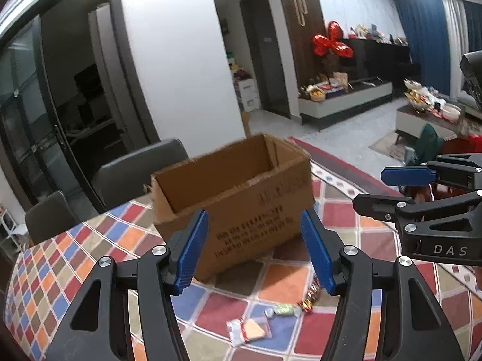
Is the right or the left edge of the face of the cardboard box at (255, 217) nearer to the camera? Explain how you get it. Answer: Normal (right, down, forward): x=0.36, y=0.45, z=-0.82
Result: Left.
